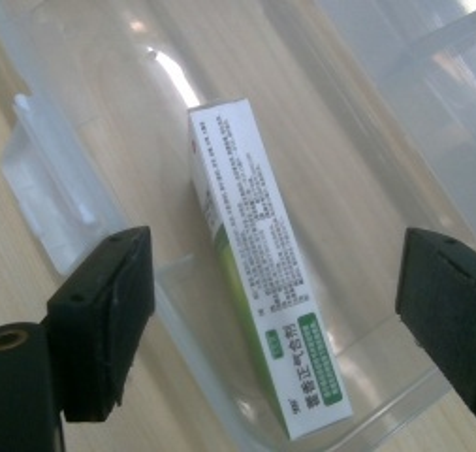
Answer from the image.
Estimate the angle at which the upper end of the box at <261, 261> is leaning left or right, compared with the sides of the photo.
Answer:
19° left
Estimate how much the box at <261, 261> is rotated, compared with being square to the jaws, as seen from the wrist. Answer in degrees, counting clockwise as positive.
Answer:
-21
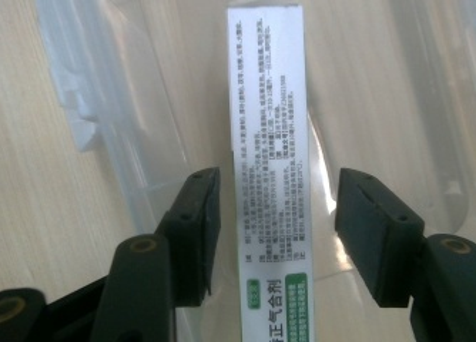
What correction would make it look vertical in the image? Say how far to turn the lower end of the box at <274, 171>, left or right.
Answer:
turn it 3° left
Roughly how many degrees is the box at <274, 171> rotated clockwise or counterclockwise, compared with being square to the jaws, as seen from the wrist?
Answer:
4° counterclockwise
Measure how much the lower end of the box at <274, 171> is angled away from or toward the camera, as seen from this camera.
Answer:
6° away
